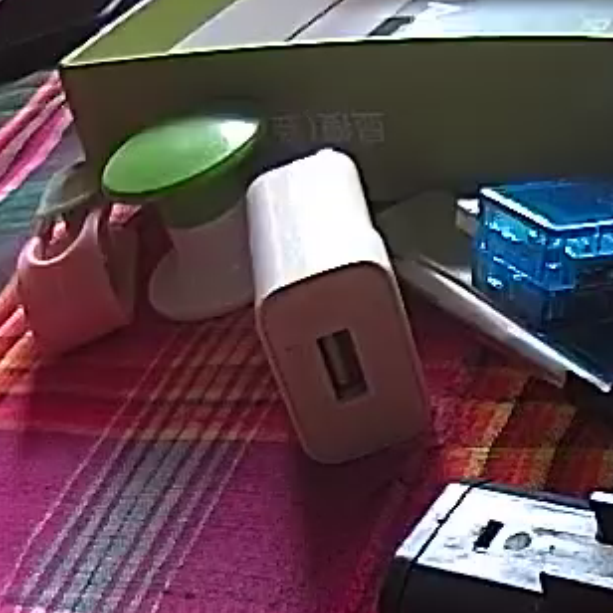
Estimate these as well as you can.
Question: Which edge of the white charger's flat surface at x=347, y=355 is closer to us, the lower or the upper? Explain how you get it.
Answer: Normal (right, down, forward): [0.11, 0.50, -0.86]
Result: the upper edge

